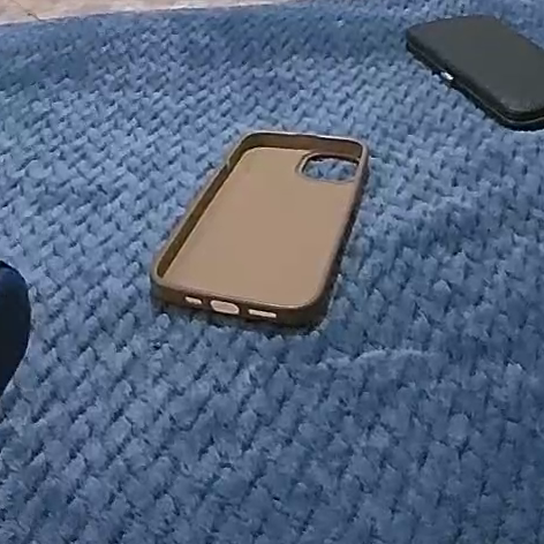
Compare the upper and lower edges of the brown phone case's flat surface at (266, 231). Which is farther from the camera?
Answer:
Upper.
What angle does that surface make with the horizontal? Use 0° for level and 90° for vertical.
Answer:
3°.
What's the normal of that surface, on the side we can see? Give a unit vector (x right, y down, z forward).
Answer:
x=-0.03, y=-0.79, z=-0.61
